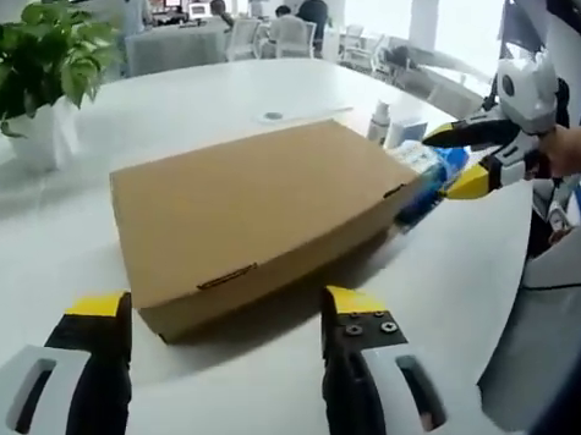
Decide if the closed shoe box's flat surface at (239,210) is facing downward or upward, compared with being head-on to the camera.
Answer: Up
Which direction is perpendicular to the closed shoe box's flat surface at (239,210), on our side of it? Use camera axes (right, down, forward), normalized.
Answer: (0.14, -0.69, -0.71)
